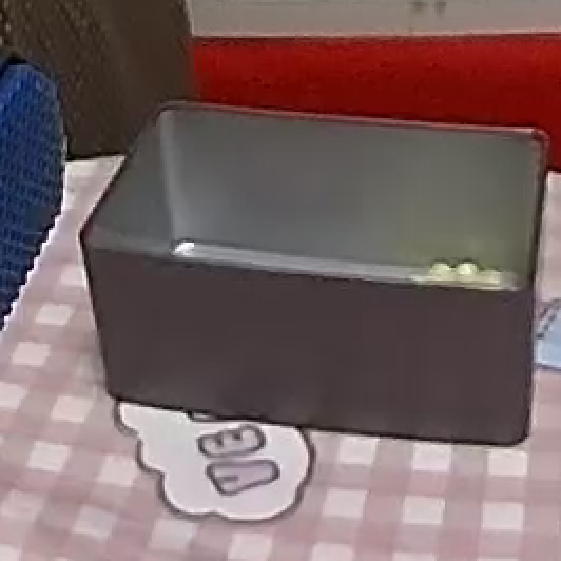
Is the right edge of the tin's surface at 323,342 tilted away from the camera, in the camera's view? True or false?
False
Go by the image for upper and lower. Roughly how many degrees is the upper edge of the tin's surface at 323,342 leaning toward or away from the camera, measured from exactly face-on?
41 degrees toward
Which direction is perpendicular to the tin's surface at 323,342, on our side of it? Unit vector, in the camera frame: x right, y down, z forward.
(-0.23, 0.60, -0.77)
